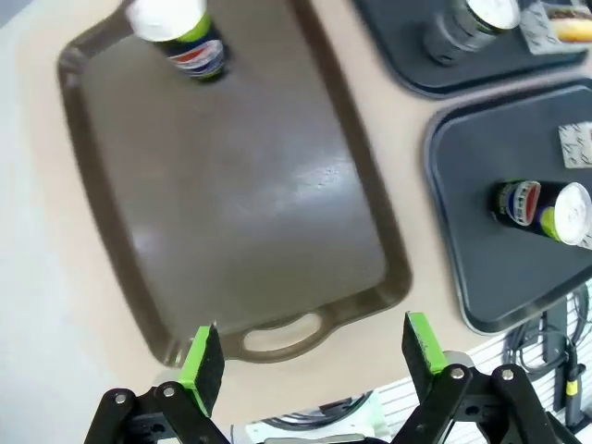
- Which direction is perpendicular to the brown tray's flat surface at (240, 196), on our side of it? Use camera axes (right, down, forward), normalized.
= [0.00, 0.13, -0.99]
